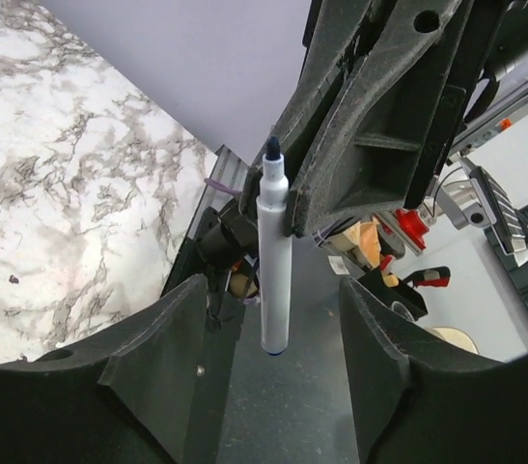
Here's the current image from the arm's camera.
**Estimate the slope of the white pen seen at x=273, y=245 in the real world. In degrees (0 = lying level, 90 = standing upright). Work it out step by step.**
Ends: upper x=270, y=136; lower x=276, y=355
Axis, lower to upper (right, down, forward): x=-0.04, y=-0.74, z=-0.67
Up: x=0.68, y=-0.53, z=-0.51
Result: 45 degrees

